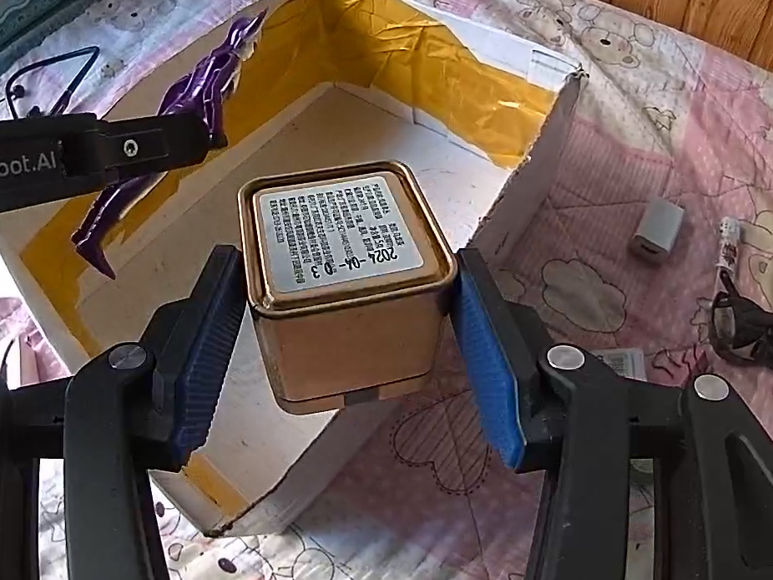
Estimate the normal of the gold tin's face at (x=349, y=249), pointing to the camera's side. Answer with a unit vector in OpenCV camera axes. x=0.04, y=-0.61, z=-0.79
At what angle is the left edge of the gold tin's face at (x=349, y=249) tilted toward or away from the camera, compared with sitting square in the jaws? away by 1°
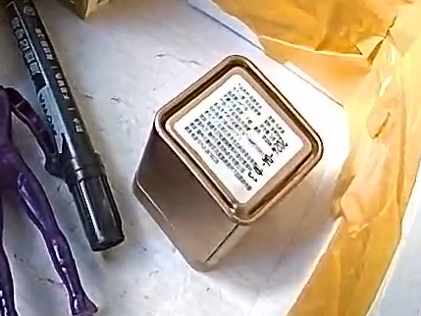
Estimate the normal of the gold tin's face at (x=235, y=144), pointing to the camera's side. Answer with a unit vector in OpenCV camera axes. x=0.24, y=-0.44, z=-0.87
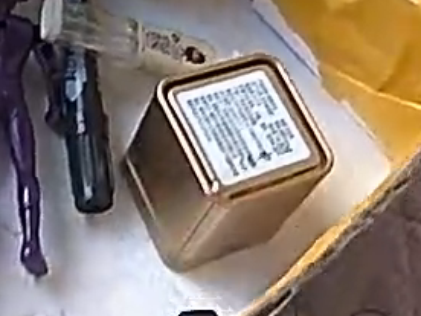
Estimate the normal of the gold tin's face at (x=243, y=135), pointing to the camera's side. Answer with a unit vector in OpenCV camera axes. x=0.30, y=-0.49, z=-0.82
